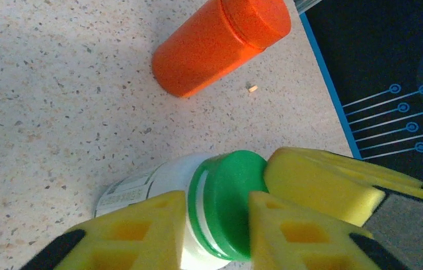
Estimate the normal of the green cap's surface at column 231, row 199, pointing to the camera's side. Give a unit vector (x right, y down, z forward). [0.63, -0.29, -0.72]
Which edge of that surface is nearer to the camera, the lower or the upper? The lower edge.
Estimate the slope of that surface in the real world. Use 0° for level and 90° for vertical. 2°.
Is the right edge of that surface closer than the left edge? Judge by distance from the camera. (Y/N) N
